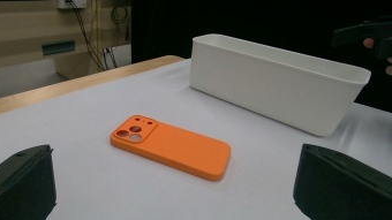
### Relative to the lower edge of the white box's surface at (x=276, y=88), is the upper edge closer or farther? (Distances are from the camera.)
Closer

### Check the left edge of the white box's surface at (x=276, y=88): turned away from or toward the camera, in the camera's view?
Away

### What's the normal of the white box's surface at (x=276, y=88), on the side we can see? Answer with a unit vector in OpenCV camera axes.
(-0.54, 0.34, -0.77)

